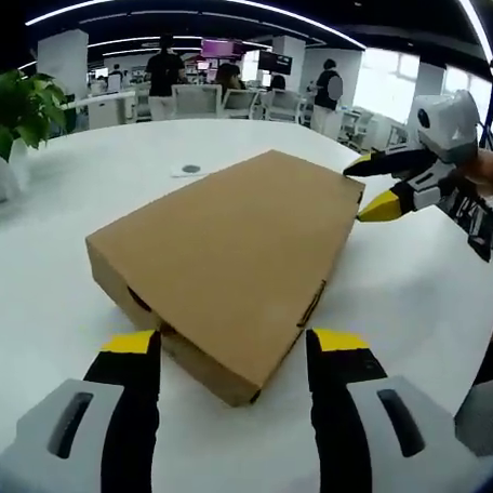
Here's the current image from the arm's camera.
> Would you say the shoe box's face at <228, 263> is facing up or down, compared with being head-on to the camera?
up
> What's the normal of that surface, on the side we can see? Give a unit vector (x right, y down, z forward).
[0.16, -0.74, -0.65]
